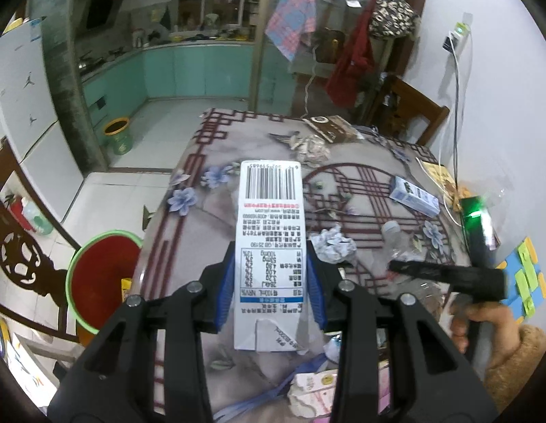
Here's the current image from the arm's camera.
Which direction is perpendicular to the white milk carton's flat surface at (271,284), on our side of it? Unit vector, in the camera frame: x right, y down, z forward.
[0.05, -0.29, -0.95]
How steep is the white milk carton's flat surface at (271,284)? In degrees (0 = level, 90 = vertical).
21°
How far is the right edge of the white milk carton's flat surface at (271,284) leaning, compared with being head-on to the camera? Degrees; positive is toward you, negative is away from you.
-3
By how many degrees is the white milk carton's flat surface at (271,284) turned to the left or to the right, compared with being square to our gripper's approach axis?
2° right
